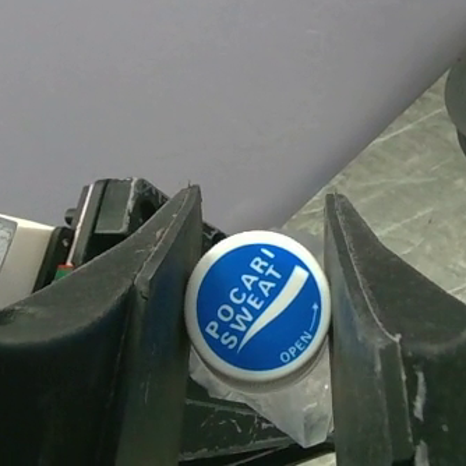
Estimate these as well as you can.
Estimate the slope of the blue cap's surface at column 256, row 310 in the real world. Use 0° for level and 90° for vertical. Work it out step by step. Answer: Normal (right, down, forward): [-0.11, -0.20, -0.97]
Up: [-0.47, -0.49, -0.73]
Result: 30 degrees
